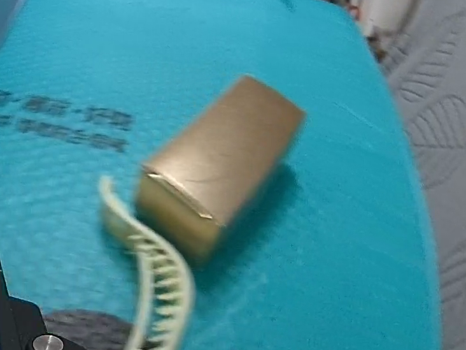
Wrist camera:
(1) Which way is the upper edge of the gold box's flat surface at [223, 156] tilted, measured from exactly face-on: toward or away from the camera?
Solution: away
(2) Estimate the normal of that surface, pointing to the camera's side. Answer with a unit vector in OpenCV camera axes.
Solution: (0.30, -0.63, -0.72)
